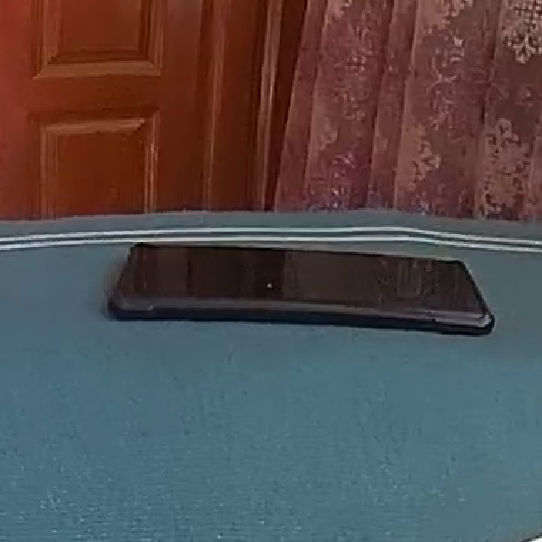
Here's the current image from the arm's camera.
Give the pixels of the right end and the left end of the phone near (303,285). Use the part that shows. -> (495,305) and (110,276)
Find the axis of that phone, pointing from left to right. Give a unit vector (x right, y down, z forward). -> [1.00, 0.08, -0.01]
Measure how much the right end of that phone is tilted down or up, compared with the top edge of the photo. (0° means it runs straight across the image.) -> 4° down
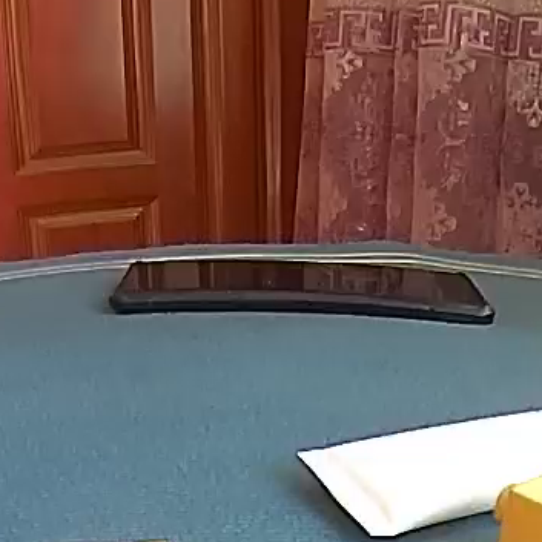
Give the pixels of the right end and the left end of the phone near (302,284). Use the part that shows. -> (494,299) and (109,288)
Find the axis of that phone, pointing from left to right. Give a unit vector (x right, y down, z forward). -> [1.00, 0.01, 0.05]
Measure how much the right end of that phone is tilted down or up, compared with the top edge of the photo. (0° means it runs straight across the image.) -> 2° down
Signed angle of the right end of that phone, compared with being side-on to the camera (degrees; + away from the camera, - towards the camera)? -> 5
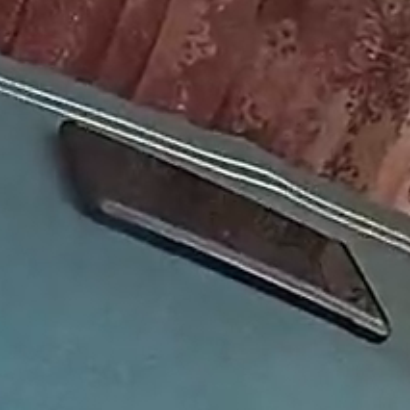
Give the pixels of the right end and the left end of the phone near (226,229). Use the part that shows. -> (396,312) and (51,153)
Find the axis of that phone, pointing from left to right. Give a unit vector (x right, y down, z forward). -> [0.84, 0.34, 0.42]
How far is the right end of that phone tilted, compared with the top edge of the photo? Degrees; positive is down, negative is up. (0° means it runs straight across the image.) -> 25
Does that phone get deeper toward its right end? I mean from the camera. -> yes
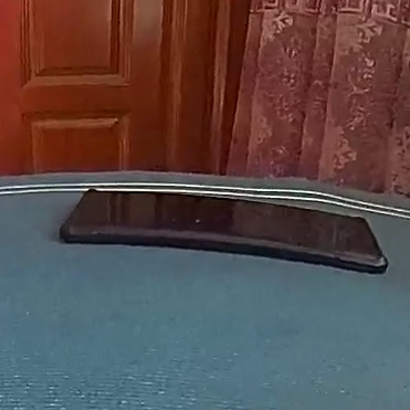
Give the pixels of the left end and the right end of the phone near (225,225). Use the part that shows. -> (59,215) and (389,253)
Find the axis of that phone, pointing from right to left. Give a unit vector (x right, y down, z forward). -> [-0.99, -0.10, 0.05]
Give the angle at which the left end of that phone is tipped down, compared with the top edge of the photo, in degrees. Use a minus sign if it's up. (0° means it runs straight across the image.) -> -7
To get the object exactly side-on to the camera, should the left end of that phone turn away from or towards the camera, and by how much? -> turn it 1° towards the camera
